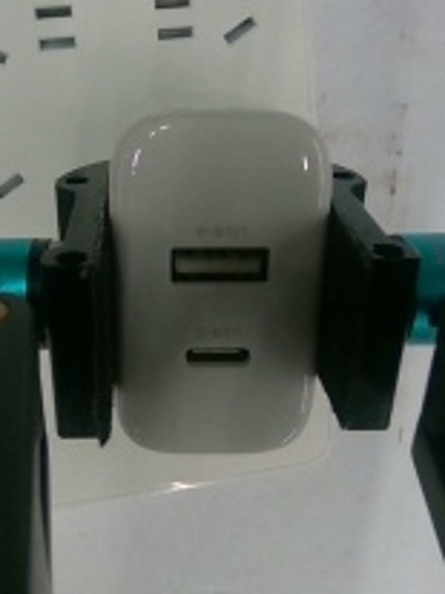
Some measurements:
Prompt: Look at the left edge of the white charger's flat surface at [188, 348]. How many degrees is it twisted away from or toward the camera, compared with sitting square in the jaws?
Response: 6° away

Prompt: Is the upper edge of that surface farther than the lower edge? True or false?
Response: false

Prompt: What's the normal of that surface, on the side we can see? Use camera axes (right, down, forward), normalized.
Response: [0.01, 0.28, -0.96]

